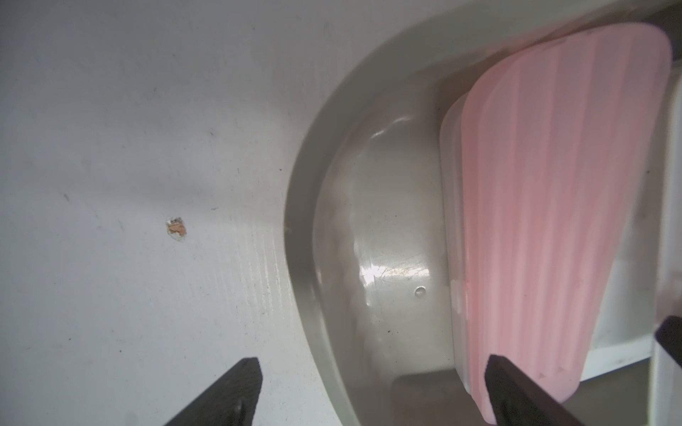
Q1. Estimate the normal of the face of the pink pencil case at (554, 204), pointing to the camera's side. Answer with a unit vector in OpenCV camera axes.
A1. (0.11, 0.36, -0.92)

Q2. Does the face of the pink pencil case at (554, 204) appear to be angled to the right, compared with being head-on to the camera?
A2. Yes

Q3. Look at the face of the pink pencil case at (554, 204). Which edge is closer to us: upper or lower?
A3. The upper edge

